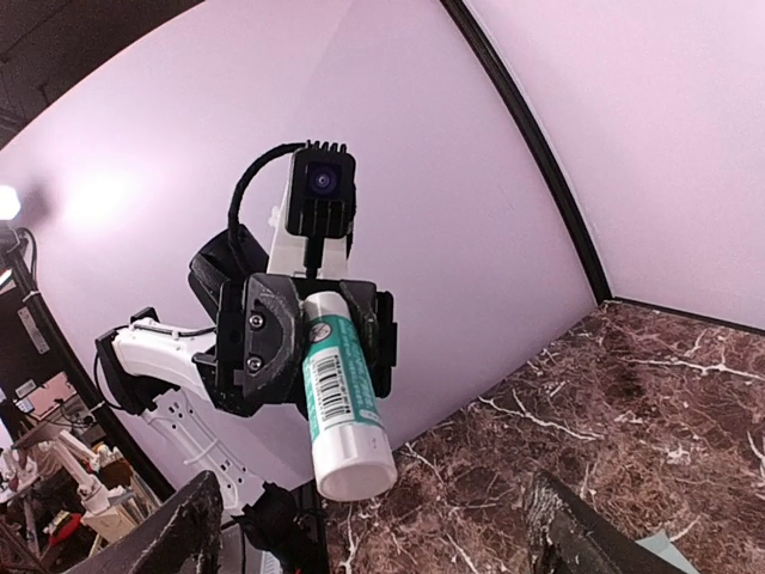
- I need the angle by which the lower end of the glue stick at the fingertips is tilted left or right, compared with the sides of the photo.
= 10° right
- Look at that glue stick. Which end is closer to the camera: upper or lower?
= lower
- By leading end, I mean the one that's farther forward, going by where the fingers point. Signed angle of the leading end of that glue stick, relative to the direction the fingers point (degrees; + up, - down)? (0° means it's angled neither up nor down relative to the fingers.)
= 11
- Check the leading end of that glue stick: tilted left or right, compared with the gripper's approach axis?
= left
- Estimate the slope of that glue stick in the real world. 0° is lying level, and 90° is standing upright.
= 25°
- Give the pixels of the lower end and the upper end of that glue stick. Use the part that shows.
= (360,500) and (324,291)
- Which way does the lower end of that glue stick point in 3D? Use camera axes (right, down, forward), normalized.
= [0.20, 0.58, -0.79]
